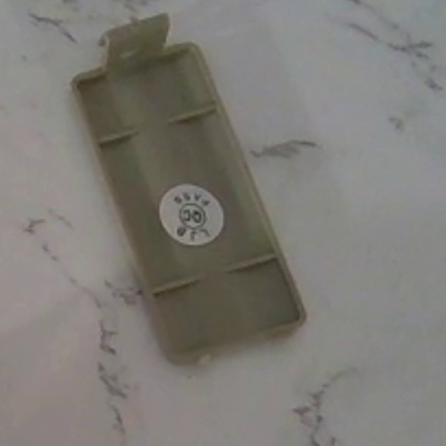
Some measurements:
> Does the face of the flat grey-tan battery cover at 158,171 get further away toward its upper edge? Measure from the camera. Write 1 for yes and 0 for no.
1
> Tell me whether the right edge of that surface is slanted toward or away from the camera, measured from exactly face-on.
Away from the camera.
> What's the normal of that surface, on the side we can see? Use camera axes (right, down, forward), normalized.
(0.22, -0.43, -0.88)
